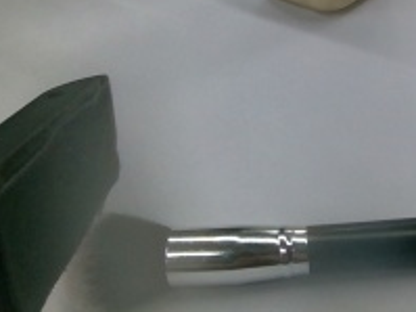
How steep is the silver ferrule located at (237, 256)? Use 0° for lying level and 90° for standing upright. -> 3°
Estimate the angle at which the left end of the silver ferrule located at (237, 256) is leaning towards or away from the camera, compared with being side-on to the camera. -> 6° away
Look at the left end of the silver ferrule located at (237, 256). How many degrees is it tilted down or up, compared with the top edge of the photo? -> 3° down
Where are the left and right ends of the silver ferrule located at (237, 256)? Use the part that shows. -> (165, 260) and (307, 253)
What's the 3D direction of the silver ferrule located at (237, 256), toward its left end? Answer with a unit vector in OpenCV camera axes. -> (-0.99, 0.03, 0.17)
